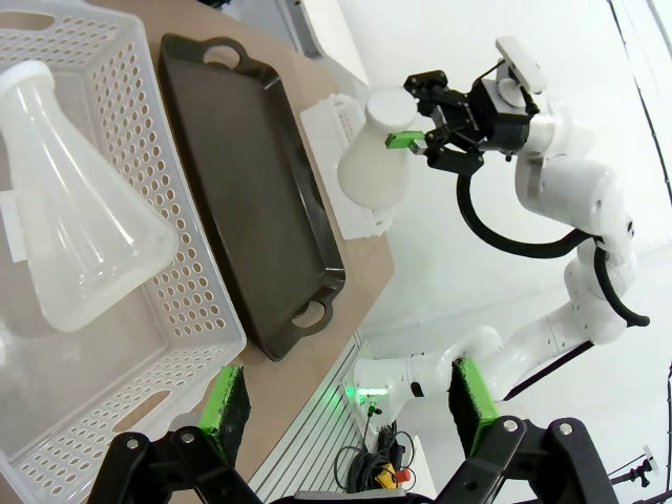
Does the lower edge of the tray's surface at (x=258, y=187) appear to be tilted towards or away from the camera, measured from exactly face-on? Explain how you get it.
Normal (right, down, forward): (0.89, -0.24, -0.38)
Result: Towards the camera.
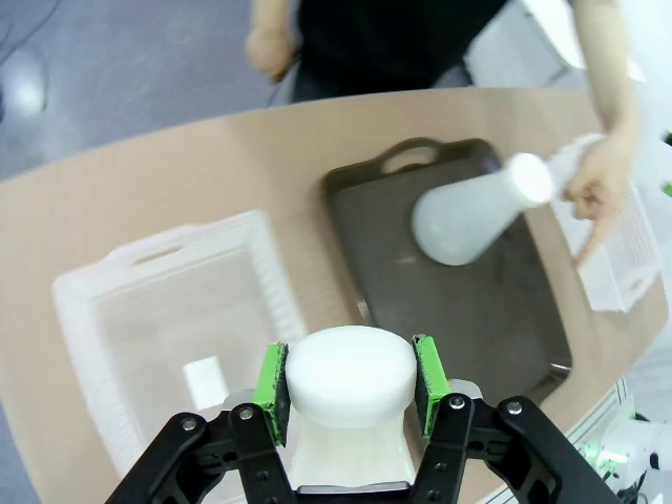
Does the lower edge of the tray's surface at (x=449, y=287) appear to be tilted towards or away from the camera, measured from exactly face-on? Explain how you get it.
Normal (right, down, forward): (0.28, -0.21, -0.93)
Result: Towards the camera.
